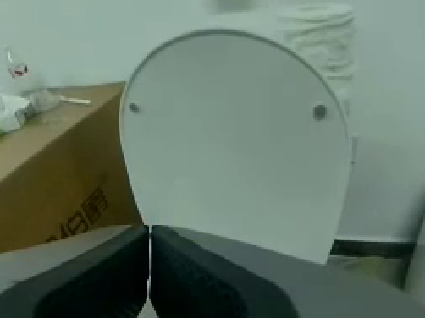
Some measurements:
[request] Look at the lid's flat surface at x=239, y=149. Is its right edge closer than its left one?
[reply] yep
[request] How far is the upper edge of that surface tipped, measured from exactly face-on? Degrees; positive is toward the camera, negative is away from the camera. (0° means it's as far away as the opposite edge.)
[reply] 29
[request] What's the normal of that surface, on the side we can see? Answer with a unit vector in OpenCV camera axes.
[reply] x=-0.34, y=0.49, z=-0.80
